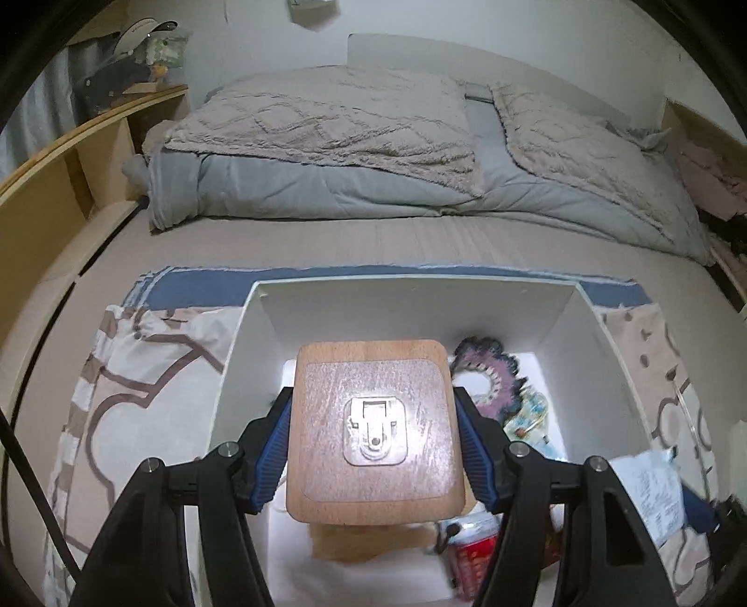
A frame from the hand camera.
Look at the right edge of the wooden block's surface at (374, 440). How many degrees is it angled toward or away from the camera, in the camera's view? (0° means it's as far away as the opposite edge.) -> 0°
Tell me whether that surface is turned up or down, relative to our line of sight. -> up
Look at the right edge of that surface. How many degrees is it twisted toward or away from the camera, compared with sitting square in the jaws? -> toward by 2°
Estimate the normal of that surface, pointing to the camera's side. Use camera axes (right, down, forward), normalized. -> x=-0.01, y=-0.61, z=-0.79
